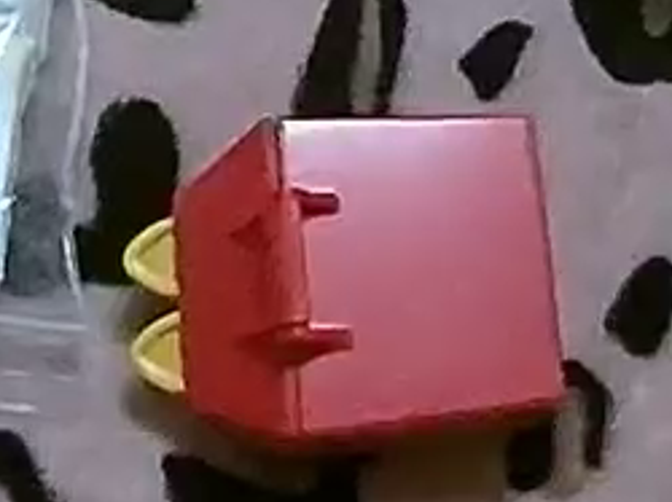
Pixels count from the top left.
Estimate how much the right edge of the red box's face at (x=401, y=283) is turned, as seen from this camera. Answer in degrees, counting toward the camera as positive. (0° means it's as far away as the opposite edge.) -11
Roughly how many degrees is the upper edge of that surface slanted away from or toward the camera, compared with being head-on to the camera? 11 degrees away from the camera.
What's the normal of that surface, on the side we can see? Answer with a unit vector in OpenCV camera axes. (0.15, -0.20, -0.97)
